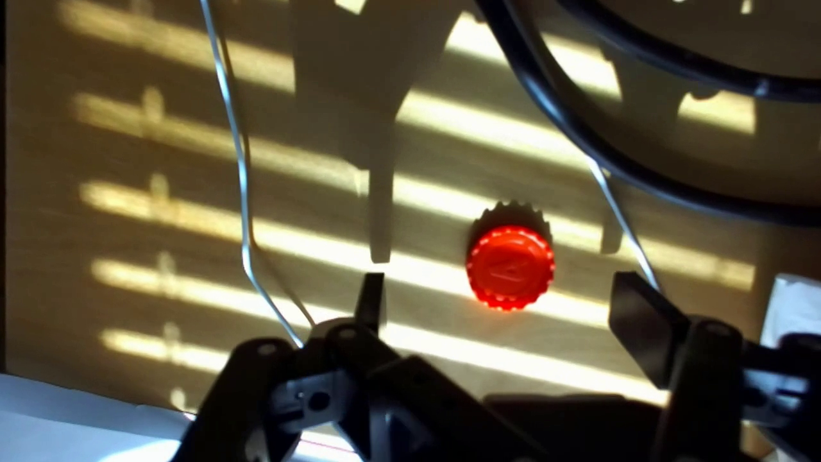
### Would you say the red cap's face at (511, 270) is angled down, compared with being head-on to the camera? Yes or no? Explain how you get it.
Normal (right, down, forward): x=-0.02, y=0.26, z=-0.96
Result: Yes.

